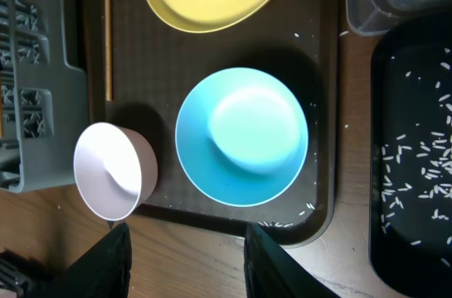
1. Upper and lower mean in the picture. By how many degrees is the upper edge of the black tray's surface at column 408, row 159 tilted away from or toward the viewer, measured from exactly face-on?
toward the viewer by 8 degrees
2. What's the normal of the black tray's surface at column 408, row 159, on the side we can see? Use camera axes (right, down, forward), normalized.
[-0.40, 0.11, -0.91]
